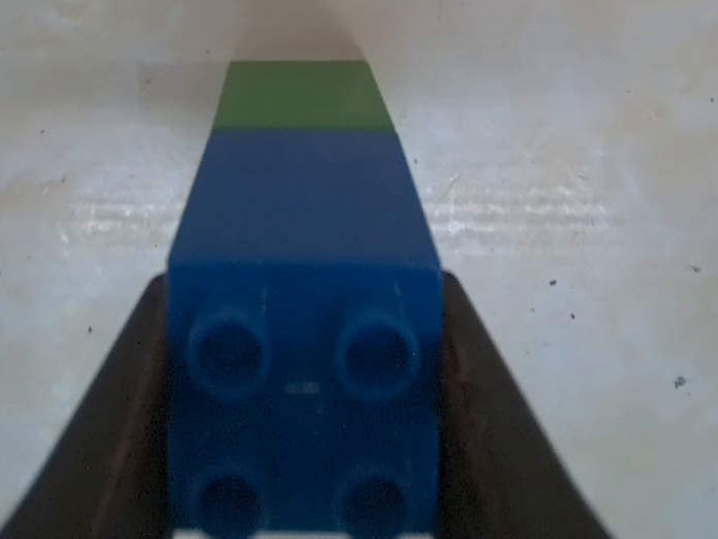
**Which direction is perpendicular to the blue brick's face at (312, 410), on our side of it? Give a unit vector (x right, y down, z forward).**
[0.06, 0.39, -0.92]

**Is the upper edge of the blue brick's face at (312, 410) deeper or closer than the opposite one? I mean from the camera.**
Closer

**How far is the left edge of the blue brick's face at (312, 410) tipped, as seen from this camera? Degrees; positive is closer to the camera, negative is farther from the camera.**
0

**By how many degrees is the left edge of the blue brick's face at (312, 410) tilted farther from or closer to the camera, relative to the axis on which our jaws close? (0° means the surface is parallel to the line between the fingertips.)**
1 degree farther

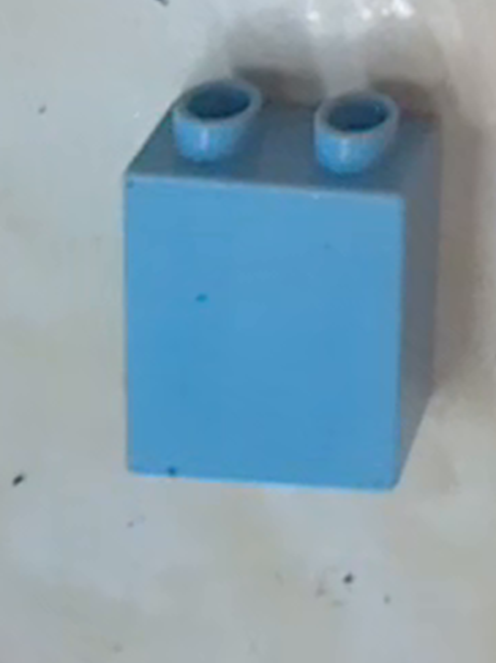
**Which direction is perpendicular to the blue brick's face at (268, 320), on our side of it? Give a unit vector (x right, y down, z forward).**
[-0.31, 0.57, -0.76]

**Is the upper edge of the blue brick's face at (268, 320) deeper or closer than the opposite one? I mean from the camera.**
Closer

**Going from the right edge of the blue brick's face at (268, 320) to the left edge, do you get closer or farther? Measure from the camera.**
Farther

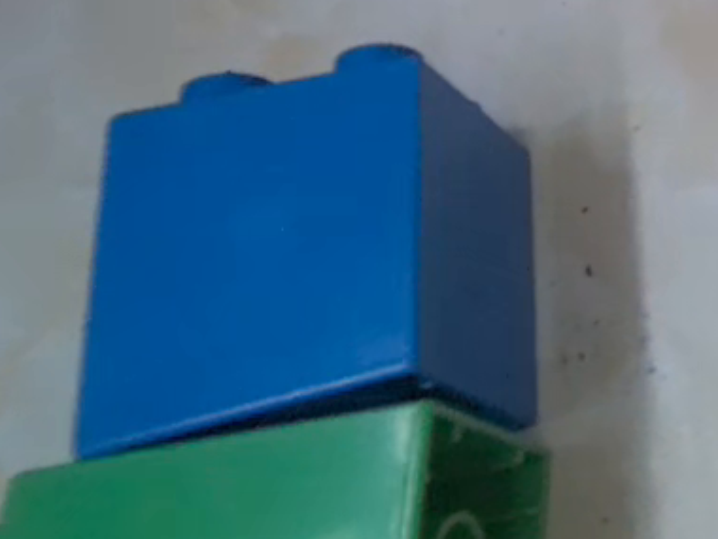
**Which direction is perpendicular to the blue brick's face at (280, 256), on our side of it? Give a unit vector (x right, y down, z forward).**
[-0.48, -0.32, -0.82]

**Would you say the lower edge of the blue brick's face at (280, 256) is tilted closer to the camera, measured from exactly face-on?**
Yes

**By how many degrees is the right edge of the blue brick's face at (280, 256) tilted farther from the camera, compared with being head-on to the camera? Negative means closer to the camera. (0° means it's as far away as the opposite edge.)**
-32

